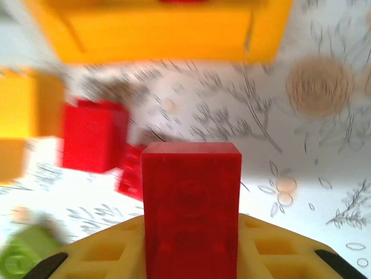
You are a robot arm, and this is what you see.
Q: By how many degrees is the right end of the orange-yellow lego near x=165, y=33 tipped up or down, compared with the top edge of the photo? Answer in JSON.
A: {"direction": "up", "degrees": 1}
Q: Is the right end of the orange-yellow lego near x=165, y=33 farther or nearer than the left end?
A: nearer
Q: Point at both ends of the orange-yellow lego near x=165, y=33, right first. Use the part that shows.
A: x=287, y=32 and x=33, y=36
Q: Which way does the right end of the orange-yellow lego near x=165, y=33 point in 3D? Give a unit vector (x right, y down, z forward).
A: [0.99, 0.04, -0.11]
